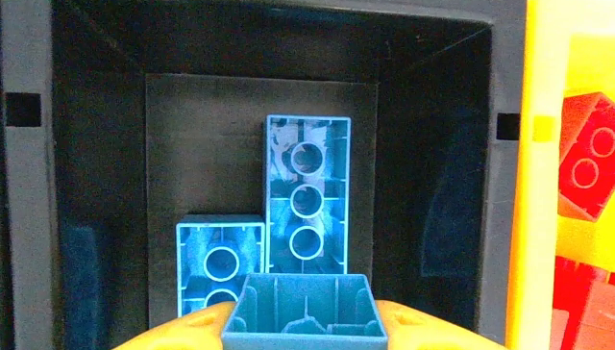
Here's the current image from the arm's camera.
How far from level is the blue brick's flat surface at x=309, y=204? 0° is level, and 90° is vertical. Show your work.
Normal (right, down, forward): x=0.18, y=0.04, z=-0.98
Up: x=0.17, y=0.04, z=-0.99
Result: 1°
